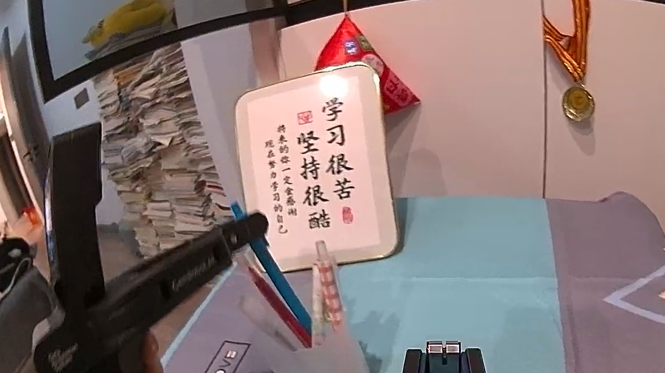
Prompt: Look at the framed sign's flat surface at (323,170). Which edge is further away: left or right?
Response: The left edge

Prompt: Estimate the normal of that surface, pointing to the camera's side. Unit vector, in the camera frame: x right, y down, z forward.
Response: (-0.25, 0.01, -0.97)

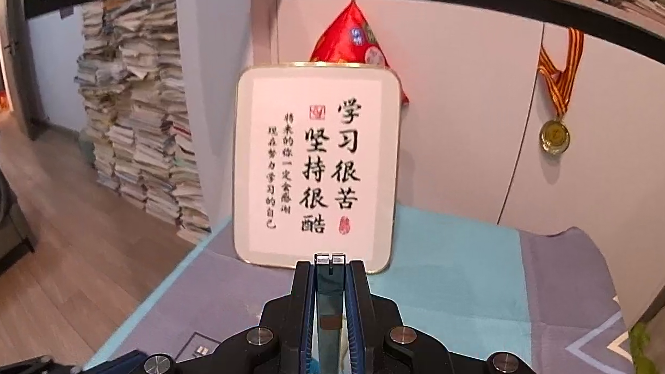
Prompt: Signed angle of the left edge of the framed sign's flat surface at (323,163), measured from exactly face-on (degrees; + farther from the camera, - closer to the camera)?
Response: 5

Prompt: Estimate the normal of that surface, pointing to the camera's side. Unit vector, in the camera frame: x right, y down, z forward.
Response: (-0.07, 0.12, -0.99)

